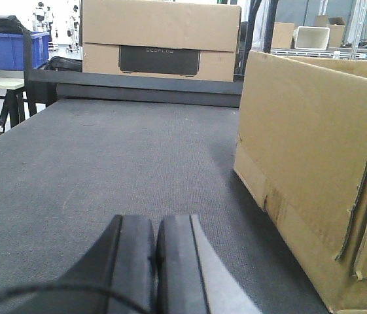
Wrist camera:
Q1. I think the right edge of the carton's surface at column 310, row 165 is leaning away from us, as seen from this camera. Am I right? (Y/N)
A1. N

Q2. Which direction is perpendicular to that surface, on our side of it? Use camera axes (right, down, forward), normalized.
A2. (-0.99, 0.01, -0.14)

